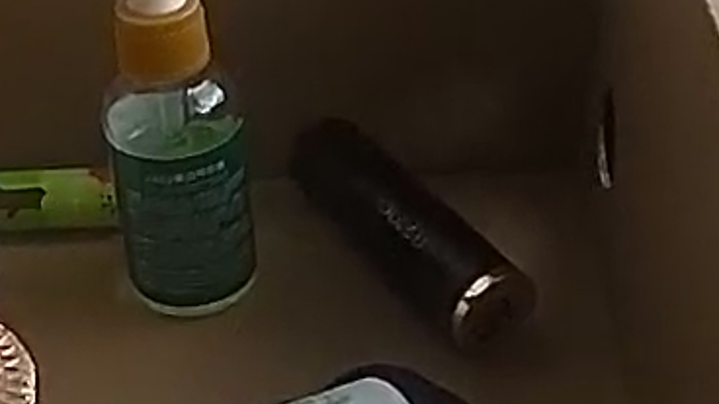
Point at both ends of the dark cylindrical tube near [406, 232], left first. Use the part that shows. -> [302, 133] and [510, 332]
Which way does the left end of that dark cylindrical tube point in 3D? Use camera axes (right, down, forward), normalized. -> x=-0.54, y=-0.52, z=0.67
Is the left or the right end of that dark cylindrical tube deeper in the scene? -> The left end
